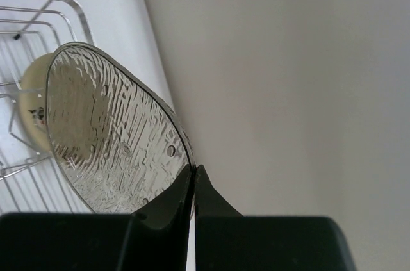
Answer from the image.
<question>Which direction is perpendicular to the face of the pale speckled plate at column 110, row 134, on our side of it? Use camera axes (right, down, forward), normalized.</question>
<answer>x=-0.41, y=0.21, z=-0.89</answer>
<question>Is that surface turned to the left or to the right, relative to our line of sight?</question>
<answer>To the left</answer>
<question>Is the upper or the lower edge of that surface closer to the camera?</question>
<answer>The upper edge</answer>
